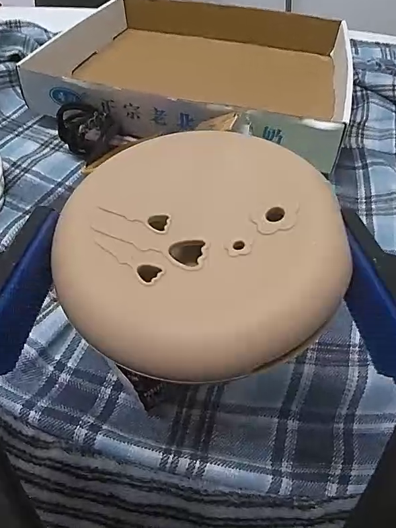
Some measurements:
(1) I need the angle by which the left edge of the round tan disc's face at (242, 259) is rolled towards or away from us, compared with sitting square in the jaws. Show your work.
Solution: Normal (right, down, forward): (-0.10, -0.56, -0.82)
Line between the fingertips: (1.00, 0.00, 0.02)
Result: 7 deg away
